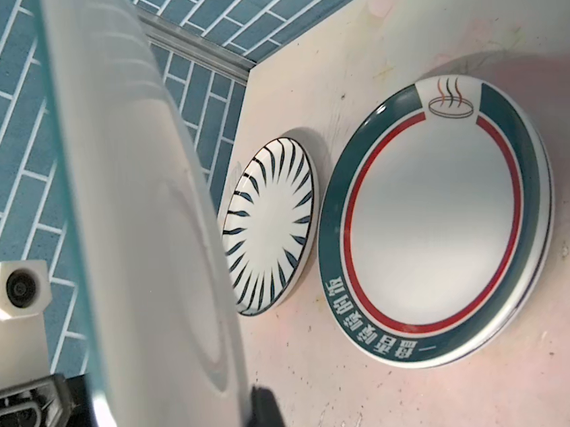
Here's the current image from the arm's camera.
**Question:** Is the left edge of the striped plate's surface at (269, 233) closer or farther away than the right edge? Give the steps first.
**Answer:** Normal (right, down, forward): (-0.81, -0.25, -0.52)
Result: farther away

